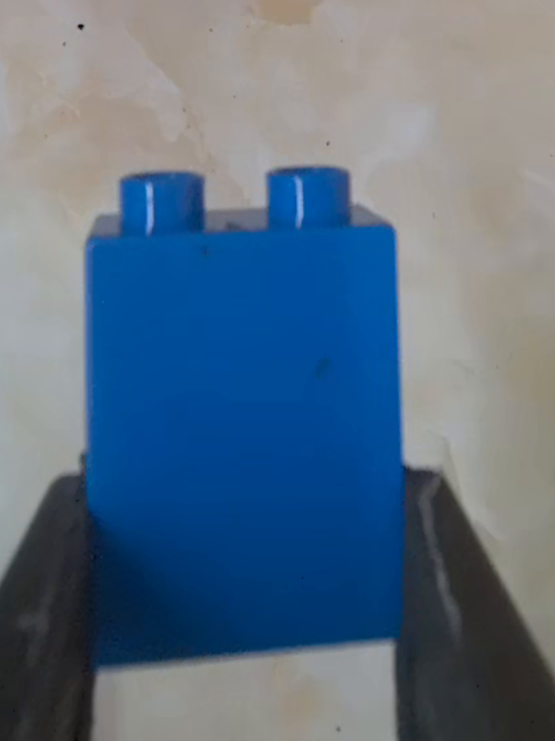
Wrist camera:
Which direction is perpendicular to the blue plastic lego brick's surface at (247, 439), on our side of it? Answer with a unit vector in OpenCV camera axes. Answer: (0.10, 0.19, -0.98)
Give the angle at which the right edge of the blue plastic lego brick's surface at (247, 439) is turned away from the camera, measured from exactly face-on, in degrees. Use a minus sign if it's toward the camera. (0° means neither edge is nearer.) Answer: 4
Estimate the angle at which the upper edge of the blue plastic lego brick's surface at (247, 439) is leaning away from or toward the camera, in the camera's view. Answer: toward by 14 degrees
